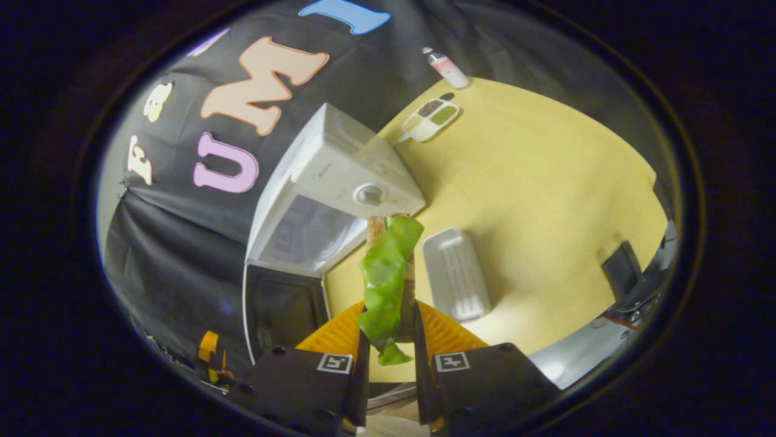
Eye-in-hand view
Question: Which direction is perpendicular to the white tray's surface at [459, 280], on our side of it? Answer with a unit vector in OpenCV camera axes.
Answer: x=-0.58, y=-0.38, z=-0.72

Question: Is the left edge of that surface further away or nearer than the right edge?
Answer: Further away.

